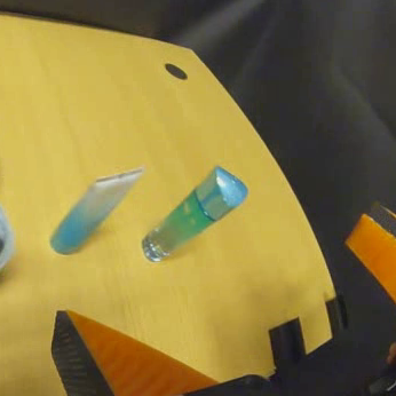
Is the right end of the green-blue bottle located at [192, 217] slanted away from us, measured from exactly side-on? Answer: No
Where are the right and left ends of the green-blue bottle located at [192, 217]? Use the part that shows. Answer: [236, 176] and [144, 255]
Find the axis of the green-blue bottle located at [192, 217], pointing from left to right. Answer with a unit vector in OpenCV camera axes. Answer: (0.54, -0.54, -0.65)
